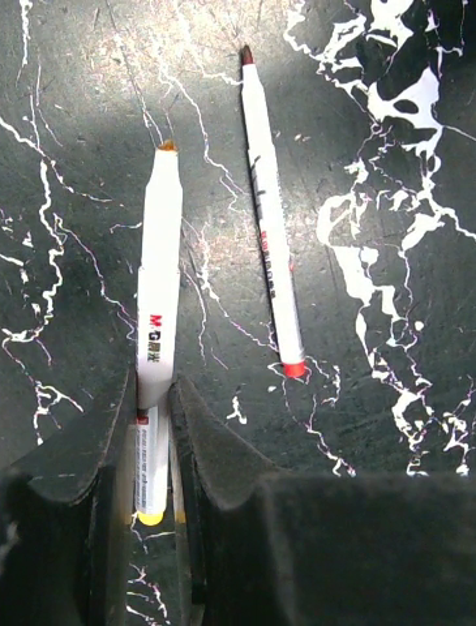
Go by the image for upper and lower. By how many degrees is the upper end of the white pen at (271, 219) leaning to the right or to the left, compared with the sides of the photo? 8 degrees left.
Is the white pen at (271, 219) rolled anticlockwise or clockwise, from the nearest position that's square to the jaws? Anticlockwise.
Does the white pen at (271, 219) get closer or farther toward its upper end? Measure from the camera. Closer.
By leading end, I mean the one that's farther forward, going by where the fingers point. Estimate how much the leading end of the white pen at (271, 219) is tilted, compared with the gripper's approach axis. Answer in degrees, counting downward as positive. -61
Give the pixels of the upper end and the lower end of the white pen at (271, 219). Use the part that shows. (246, 46) and (293, 377)
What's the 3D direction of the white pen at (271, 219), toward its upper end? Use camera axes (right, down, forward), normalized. x=-0.16, y=-0.92, z=-0.37
